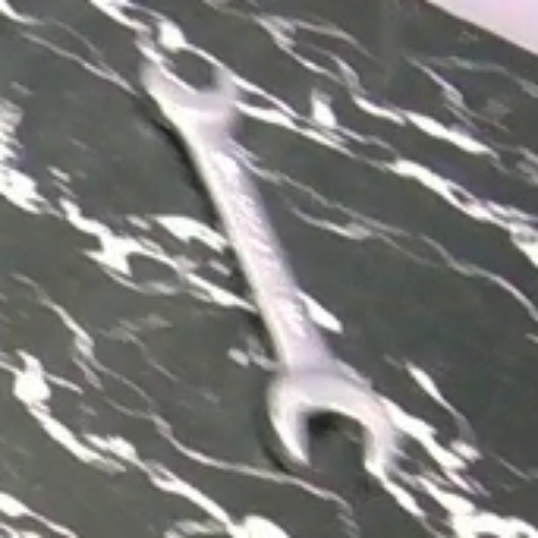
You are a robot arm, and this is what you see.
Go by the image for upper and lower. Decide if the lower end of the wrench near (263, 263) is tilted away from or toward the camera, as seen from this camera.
Toward the camera
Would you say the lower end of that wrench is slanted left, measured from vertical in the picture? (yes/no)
No
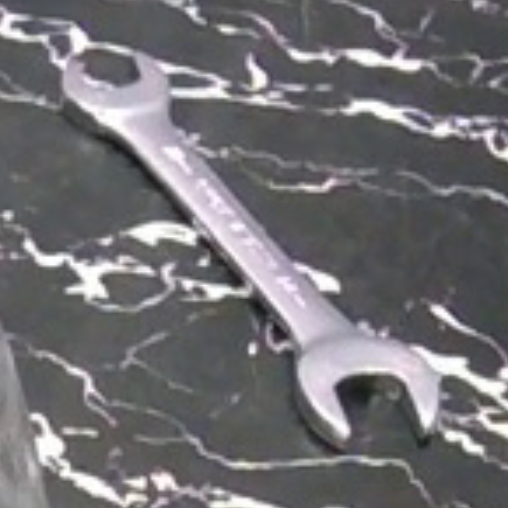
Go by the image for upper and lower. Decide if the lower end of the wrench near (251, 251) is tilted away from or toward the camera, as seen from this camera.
Toward the camera
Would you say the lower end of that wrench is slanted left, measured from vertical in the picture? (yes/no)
No
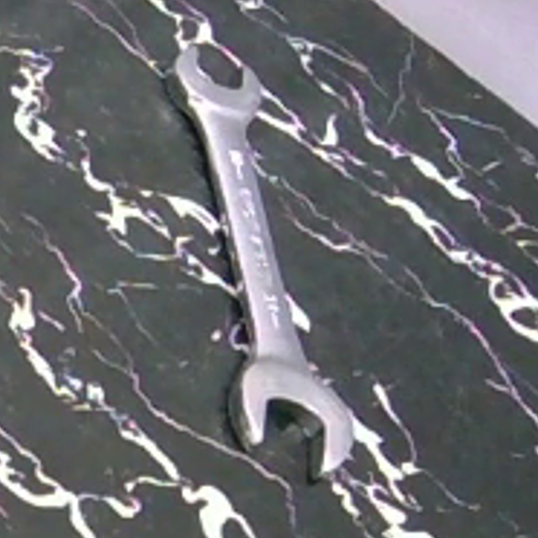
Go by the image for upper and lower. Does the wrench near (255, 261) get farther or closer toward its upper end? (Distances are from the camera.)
Farther
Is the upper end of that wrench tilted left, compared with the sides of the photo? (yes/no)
Yes
